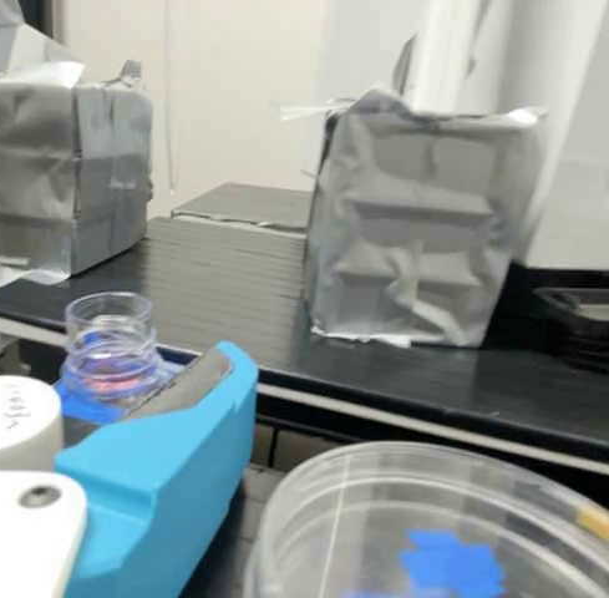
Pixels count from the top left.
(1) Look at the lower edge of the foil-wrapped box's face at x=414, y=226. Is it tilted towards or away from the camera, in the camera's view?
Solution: Away from the camera
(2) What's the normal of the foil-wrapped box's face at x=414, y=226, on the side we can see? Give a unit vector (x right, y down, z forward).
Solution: [0.05, 0.34, -0.94]
